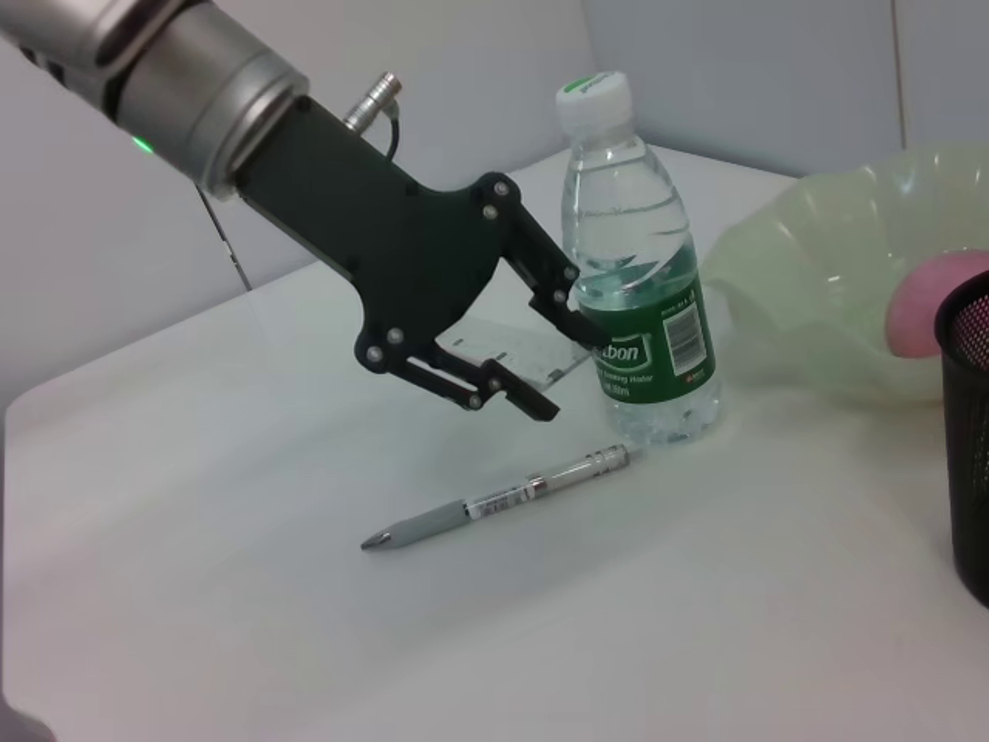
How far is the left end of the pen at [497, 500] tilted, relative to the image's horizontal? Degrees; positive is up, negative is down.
-20
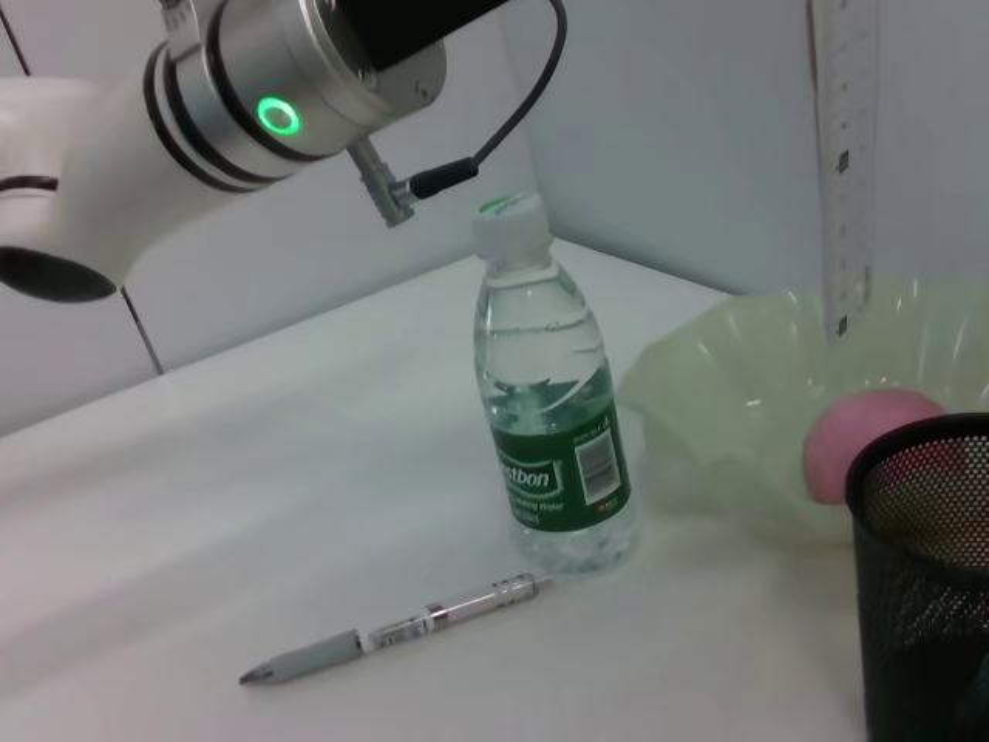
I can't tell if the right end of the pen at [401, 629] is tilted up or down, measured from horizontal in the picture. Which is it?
Up.
